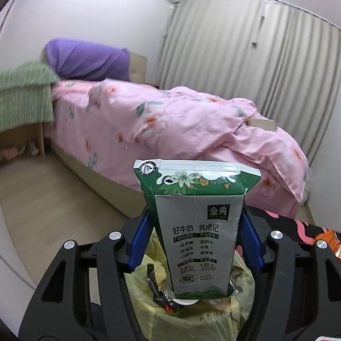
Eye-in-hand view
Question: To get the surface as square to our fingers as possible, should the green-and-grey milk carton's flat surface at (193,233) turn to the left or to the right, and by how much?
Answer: 0 degrees

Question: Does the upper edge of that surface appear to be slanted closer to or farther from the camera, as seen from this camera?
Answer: Closer

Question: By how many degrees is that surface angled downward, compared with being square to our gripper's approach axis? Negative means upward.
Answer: -2

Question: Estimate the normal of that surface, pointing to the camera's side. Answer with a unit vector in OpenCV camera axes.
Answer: (-0.13, 0.27, -0.95)

